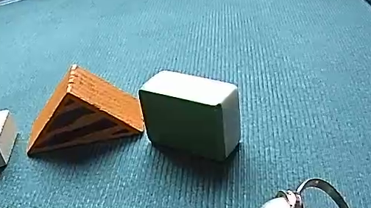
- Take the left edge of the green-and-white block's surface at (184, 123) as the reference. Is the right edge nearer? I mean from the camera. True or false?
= true
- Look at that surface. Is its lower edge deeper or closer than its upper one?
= deeper
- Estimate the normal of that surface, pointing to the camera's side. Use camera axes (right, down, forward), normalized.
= x=-0.50, y=0.49, z=-0.72
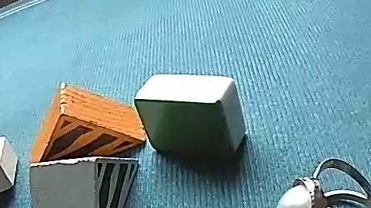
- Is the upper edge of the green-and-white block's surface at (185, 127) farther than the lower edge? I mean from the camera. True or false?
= false
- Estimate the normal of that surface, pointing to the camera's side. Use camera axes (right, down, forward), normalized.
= x=-0.40, y=0.57, z=-0.72
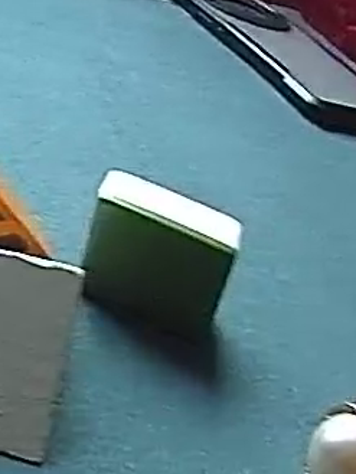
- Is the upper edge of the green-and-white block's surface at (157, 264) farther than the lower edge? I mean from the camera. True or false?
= false
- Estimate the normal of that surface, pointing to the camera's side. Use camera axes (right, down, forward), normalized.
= x=-0.14, y=0.42, z=-0.90
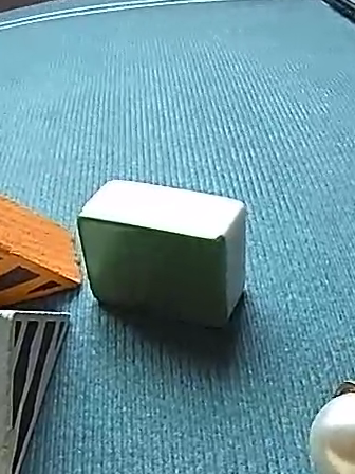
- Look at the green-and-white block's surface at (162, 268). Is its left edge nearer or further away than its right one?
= further away
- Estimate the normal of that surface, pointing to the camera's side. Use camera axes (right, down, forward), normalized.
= x=-0.36, y=0.55, z=-0.76
